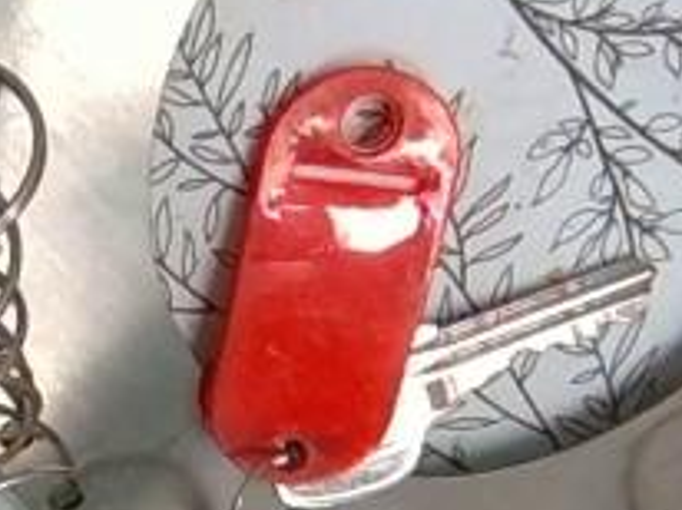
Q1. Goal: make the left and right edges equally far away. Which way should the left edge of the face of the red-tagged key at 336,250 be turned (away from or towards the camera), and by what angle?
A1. turn it 19 degrees away from the camera

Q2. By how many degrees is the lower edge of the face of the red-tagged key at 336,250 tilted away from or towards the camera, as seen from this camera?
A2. 9 degrees away from the camera

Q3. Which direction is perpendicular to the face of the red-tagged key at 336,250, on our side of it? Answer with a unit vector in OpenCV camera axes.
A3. (0.33, 0.16, -0.93)

